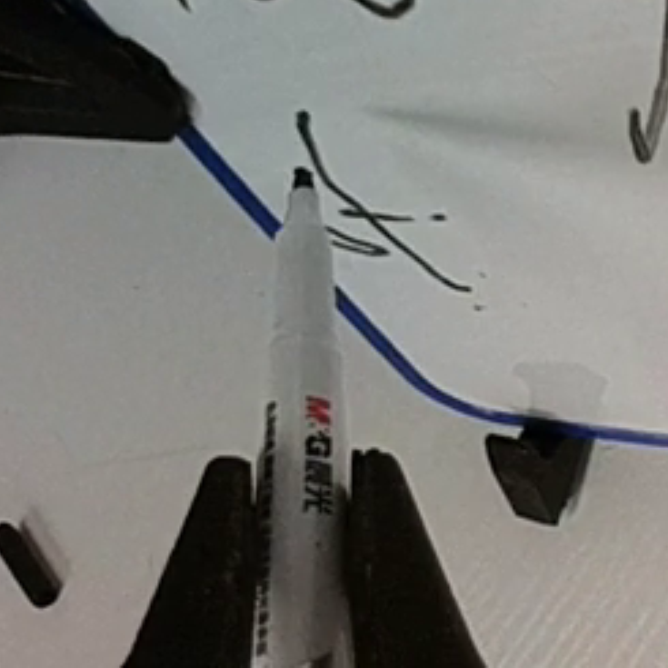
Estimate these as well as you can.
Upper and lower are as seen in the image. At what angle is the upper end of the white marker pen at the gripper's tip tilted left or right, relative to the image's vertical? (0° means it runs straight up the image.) 1° right
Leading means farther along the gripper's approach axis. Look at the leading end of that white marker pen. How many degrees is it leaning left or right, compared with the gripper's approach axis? 1° right
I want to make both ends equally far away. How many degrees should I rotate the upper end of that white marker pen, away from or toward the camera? turn it 40° toward the camera
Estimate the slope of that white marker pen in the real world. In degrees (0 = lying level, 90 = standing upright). 18°
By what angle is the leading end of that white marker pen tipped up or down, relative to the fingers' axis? 2° up
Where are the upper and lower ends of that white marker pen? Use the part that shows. (x=307, y=170) and (x=301, y=667)
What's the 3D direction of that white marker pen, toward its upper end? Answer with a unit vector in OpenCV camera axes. (-0.02, -0.74, 0.67)
